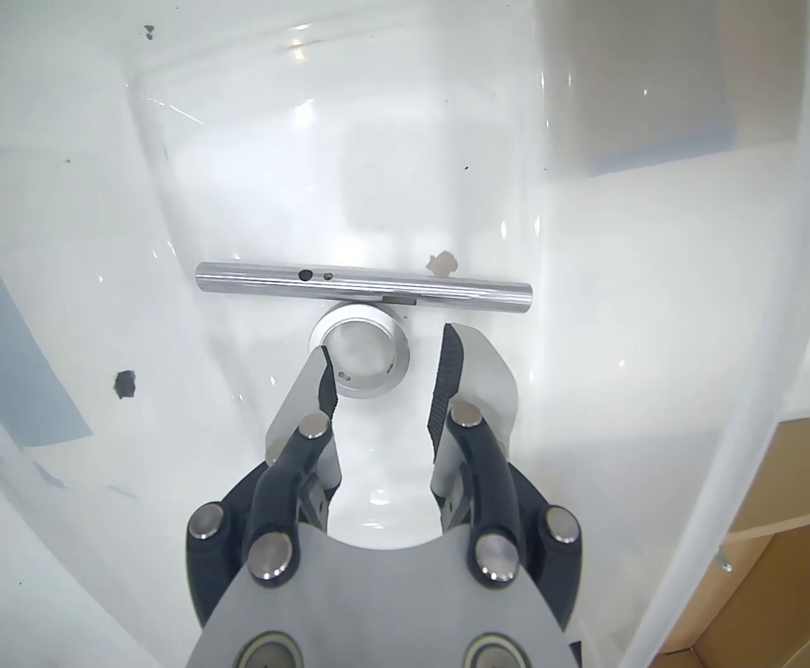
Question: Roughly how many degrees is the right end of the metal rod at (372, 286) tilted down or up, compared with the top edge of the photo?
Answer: down by 4 degrees

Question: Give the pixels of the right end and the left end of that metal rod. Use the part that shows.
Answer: (532, 299) and (195, 276)

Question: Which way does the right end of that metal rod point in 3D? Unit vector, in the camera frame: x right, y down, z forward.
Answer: x=1.00, y=0.08, z=0.00

